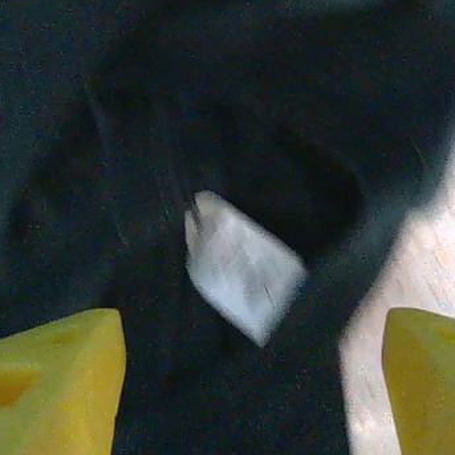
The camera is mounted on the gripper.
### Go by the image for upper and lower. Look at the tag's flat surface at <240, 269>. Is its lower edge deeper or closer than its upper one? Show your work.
Normal (right, down, forward): x=-0.22, y=0.19, z=-0.96
Result: Deeper

